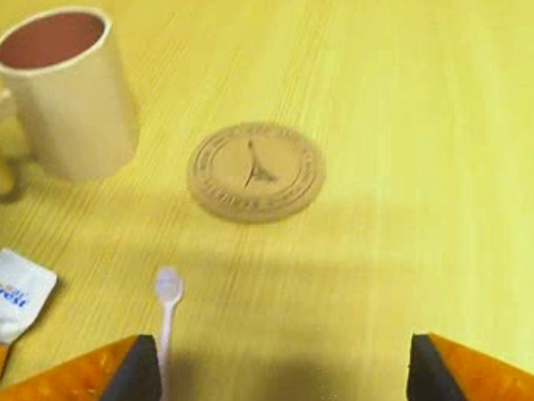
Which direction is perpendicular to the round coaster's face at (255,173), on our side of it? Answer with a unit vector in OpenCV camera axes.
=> (-0.03, -0.62, -0.78)
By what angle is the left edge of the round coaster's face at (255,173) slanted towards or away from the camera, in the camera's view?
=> 4° away
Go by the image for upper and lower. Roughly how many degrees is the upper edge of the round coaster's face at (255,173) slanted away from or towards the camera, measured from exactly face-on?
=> 42° away
